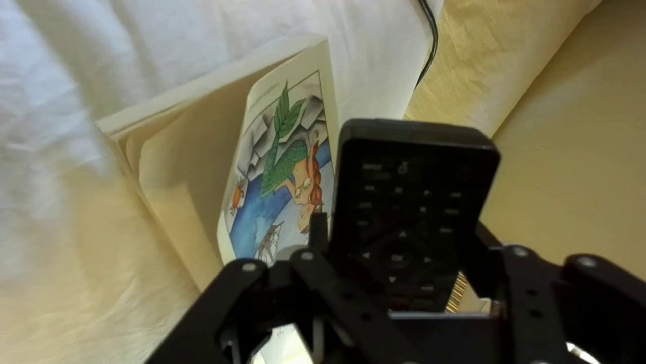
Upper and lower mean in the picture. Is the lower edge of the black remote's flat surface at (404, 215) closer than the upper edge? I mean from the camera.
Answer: no
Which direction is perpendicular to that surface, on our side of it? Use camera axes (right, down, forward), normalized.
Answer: (0.02, 0.41, -0.91)
